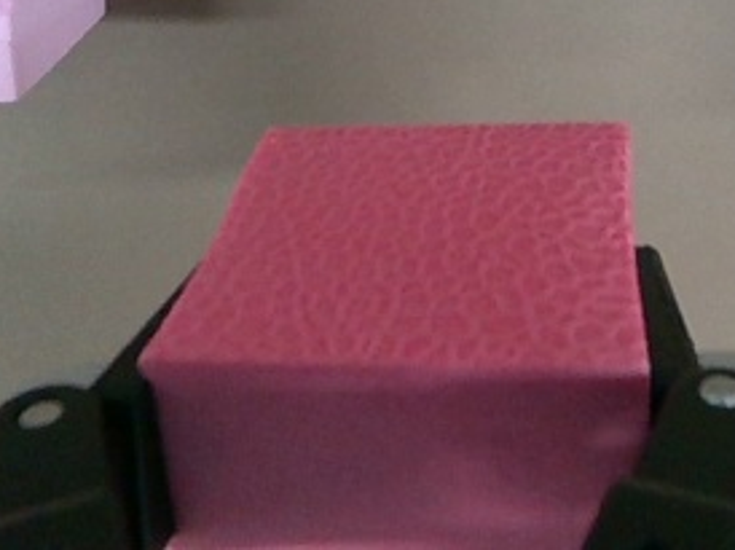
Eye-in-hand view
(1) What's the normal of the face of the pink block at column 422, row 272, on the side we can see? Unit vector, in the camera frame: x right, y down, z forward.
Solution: (-0.11, -0.82, -0.56)
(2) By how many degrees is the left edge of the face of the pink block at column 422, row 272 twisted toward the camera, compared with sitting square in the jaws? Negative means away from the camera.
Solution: -3
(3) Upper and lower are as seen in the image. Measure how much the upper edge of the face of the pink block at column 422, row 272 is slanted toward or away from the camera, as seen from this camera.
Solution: 55 degrees away
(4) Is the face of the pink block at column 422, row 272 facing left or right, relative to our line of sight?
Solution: Left
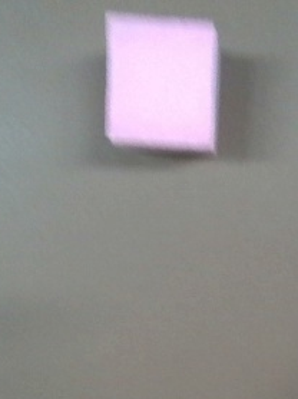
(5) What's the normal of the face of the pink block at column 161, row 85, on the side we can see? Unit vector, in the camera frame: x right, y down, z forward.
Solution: (-0.15, -0.02, -0.99)
